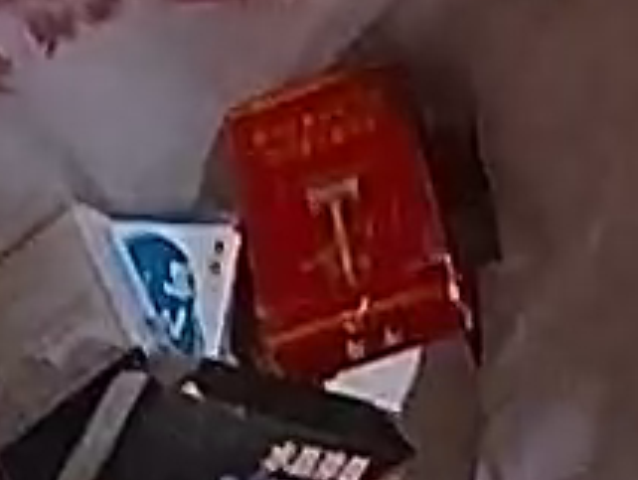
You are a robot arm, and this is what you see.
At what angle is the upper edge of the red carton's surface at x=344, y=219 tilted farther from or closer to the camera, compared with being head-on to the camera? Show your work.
Normal (right, down, forward): (-0.16, -0.44, -0.88)
Result: 27 degrees farther
